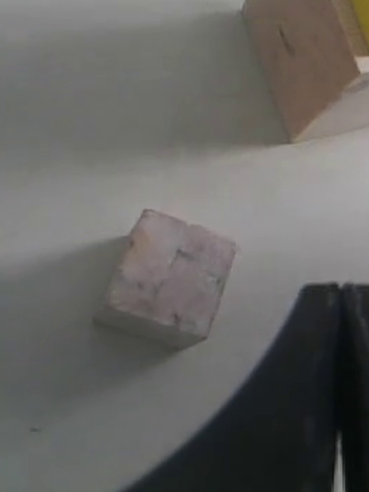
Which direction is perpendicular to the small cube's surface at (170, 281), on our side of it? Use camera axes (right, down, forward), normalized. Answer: [0.22, -0.24, -0.95]
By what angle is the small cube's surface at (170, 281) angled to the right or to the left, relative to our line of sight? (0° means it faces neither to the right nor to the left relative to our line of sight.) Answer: 12 degrees right
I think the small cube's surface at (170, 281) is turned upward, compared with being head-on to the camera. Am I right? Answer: Yes
